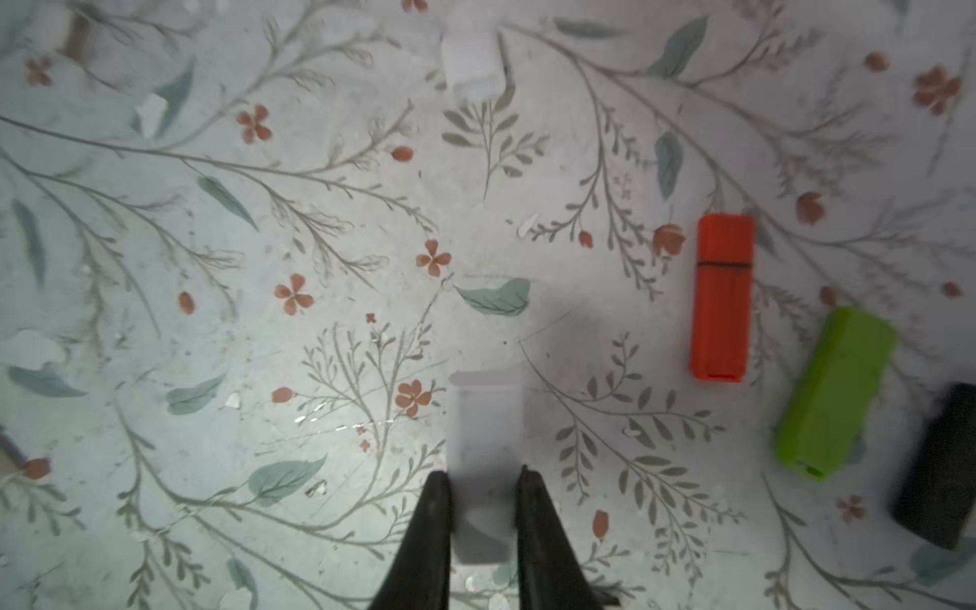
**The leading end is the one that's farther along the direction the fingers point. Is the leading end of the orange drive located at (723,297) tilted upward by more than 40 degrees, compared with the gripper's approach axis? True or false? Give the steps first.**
Ends: upper (726,212); lower (720,382)
Axis, lower to upper (right, down, forward): [0.03, -1.00, -0.02]
Fingers: [0.00, -0.46, 0.89]
Result: true

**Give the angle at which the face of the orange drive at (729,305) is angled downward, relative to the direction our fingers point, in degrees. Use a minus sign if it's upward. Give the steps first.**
Normal (right, down, forward): [0.00, 0.02, -1.00]
Fingers: [0.00, -0.46, 0.89]
Result: -26

